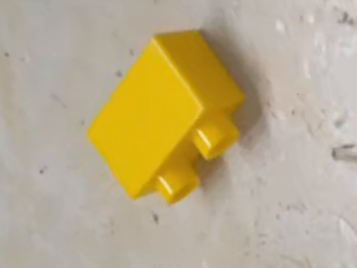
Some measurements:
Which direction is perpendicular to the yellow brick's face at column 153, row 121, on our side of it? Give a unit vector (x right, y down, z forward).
[-0.62, 0.17, -0.76]
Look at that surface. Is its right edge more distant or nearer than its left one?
Nearer
